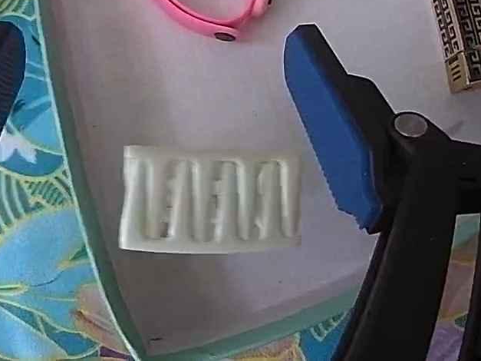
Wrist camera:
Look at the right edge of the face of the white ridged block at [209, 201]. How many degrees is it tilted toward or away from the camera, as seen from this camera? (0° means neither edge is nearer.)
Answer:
7° away from the camera
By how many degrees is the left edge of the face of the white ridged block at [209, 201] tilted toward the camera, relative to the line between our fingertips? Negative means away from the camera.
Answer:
0
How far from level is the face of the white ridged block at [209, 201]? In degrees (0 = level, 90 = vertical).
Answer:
7°
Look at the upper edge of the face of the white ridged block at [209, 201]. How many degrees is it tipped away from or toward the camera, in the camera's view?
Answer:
5° away from the camera
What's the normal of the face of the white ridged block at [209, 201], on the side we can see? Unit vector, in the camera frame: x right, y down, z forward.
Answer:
[0.18, -0.14, -0.97]
